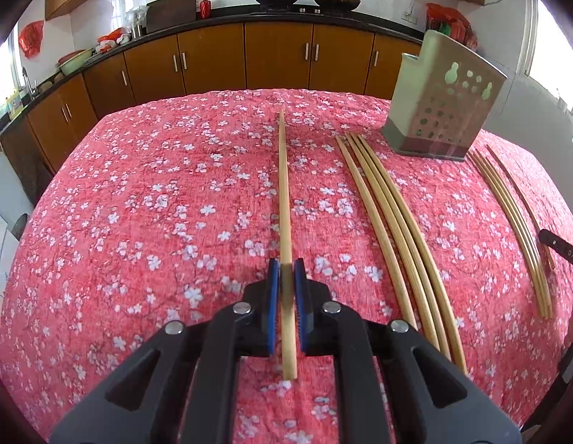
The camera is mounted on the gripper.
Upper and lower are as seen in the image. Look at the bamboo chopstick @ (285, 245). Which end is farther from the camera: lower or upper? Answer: the upper end
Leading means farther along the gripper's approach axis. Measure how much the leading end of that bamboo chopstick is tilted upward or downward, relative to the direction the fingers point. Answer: upward by 36 deg
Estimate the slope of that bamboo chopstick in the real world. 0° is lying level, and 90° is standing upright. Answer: 0 deg
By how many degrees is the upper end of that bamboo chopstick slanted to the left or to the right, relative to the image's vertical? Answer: to the left by 2 deg
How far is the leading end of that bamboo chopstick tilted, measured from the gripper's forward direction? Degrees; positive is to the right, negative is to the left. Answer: -2
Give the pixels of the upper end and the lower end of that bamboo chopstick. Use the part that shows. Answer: (281, 109) and (290, 379)
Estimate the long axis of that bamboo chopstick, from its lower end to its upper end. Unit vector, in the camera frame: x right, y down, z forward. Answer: x=-0.03, y=-0.81, z=0.59
